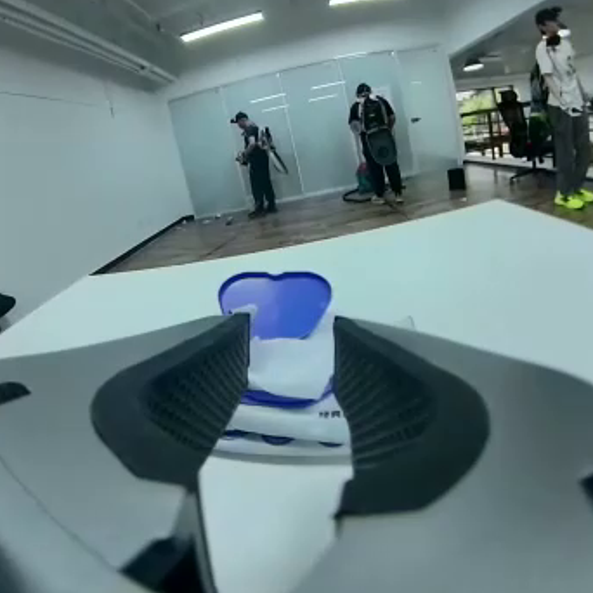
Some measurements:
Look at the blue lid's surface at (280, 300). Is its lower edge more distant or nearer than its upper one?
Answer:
nearer
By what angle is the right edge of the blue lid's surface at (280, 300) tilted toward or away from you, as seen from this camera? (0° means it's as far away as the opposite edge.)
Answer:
toward me by 7°
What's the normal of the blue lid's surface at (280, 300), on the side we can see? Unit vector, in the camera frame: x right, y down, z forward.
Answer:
[-0.06, -0.60, -0.79]
